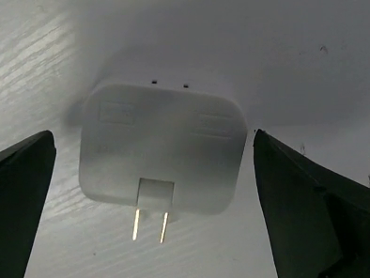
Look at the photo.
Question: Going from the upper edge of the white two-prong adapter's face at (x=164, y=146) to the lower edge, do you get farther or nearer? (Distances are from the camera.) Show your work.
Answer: Normal (right, down, forward): [0.03, 0.40, -0.92]
Result: farther

